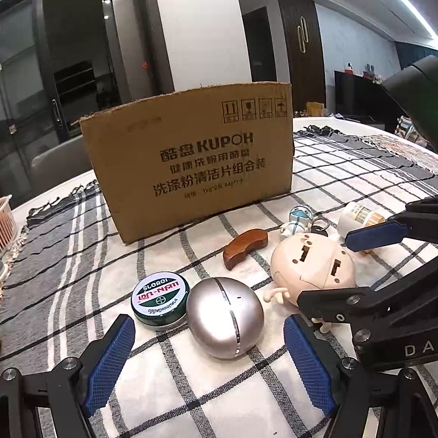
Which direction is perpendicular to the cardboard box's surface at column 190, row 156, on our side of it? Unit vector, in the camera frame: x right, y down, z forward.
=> (0.38, 0.50, -0.78)
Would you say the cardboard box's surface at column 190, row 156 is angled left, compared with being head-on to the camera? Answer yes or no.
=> no
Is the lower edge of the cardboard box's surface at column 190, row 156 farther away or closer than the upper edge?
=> farther away
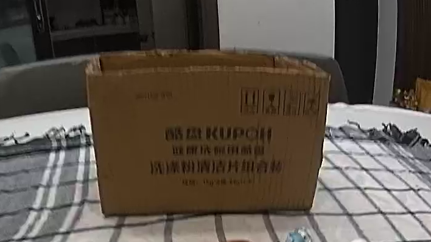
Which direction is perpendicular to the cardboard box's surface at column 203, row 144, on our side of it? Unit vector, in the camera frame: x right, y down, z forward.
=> (0.18, 0.32, -0.93)
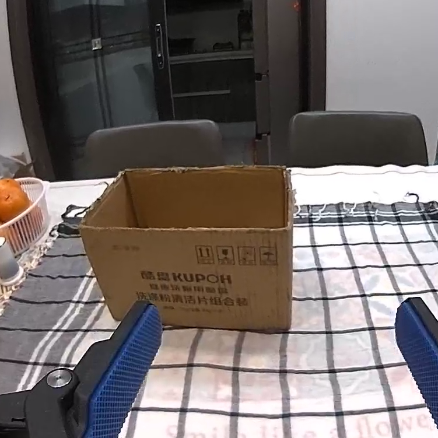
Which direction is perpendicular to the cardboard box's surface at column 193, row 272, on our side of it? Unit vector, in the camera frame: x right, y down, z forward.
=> (-0.17, 0.55, -0.82)
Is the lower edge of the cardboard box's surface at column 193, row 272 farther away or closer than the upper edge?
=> farther away
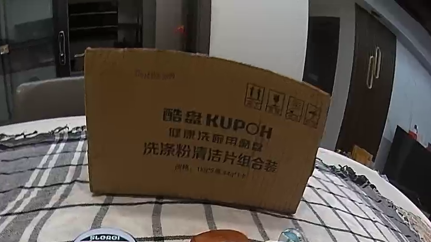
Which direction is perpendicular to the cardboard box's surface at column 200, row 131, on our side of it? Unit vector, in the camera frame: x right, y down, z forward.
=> (0.21, 0.24, -0.95)
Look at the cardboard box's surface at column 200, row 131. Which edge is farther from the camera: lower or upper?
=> lower
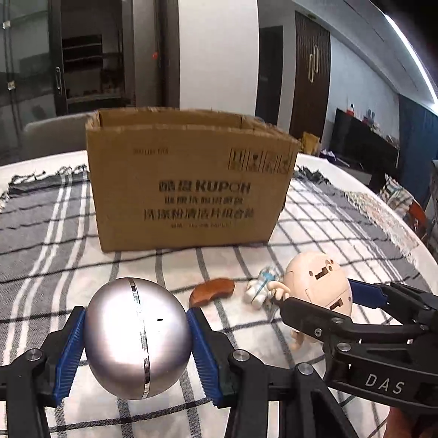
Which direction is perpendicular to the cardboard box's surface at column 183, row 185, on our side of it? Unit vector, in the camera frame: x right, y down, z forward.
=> (0.32, 0.58, -0.75)
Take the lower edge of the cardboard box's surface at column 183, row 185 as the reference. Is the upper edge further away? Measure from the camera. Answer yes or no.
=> no
